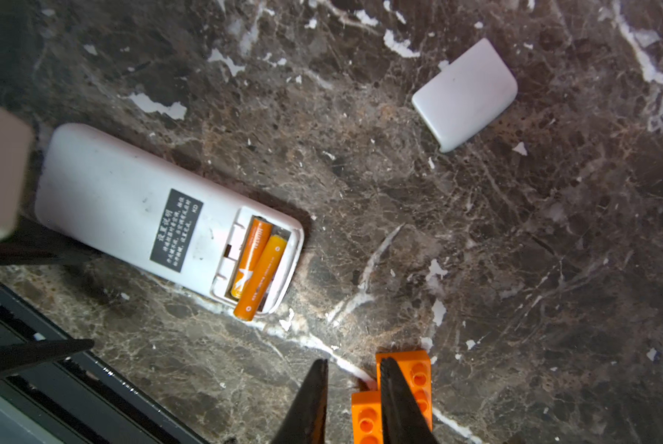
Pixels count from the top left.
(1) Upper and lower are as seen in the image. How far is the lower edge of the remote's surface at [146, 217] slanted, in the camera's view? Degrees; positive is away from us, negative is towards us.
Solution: 7
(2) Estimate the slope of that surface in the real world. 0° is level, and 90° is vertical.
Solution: 0 degrees
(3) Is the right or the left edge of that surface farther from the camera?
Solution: left
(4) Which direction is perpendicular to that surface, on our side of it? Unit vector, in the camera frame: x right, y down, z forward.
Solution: (-0.08, 0.10, -0.99)
